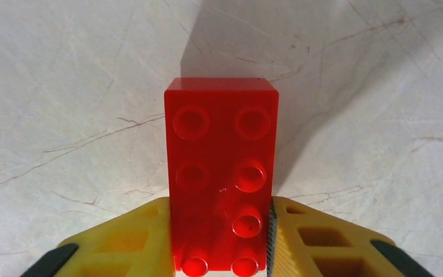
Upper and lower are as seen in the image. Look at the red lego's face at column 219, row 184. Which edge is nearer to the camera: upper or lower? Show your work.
Normal (right, down, forward): (0.02, 0.34, -0.94)
Result: the upper edge

